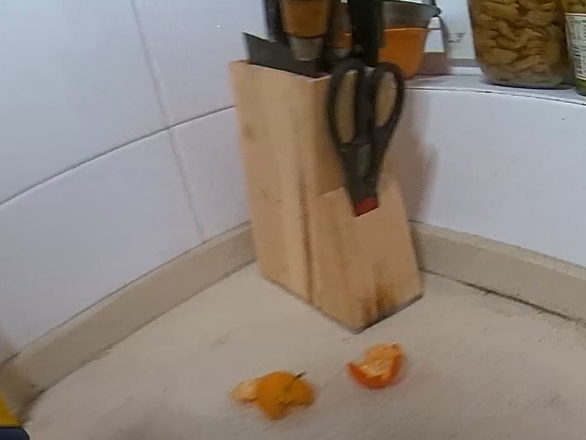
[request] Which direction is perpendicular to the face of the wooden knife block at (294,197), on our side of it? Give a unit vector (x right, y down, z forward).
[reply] [-0.82, 0.34, -0.46]
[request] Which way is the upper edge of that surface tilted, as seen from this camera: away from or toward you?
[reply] toward
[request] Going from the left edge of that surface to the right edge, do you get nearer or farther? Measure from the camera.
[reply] nearer
